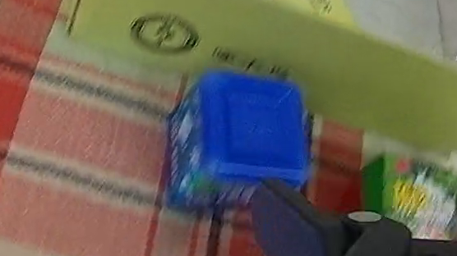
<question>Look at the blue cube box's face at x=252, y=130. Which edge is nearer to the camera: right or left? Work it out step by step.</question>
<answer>Normal (right, down, forward): x=0.40, y=-0.35, z=-0.85
Result: the left edge</answer>
